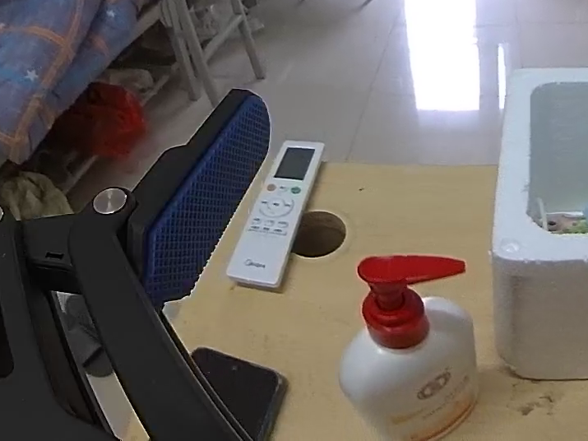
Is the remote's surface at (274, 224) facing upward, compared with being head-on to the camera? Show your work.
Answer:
Normal (right, down, forward): (-0.21, -0.65, -0.73)
Result: yep
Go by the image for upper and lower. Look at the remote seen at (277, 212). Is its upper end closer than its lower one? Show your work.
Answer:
Ends: upper (308, 136); lower (249, 287)
Axis, lower to upper (right, down, forward): (0.28, -0.75, 0.59)
Result: nope
